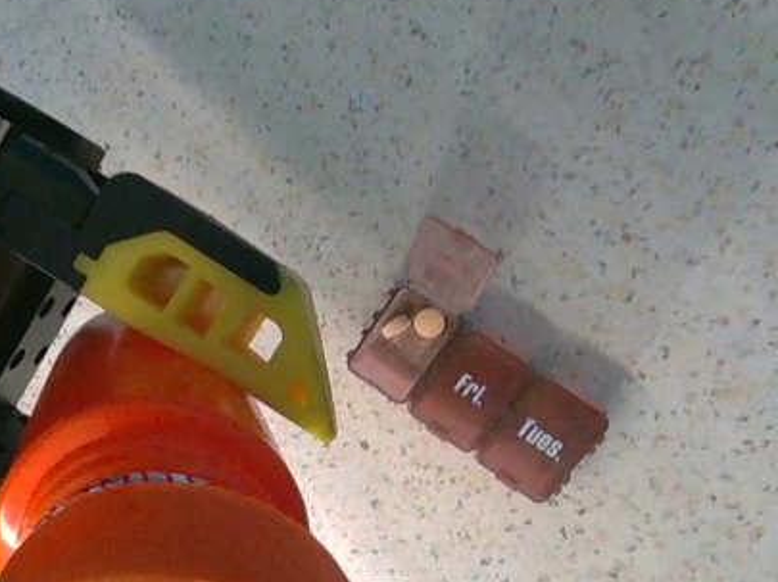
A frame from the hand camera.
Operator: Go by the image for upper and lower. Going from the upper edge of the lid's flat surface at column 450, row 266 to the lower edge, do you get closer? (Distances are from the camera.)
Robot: No
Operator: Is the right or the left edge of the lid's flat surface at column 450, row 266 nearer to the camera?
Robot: Right
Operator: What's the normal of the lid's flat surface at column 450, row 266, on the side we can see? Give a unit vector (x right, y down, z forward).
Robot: (-0.56, 0.68, -0.48)
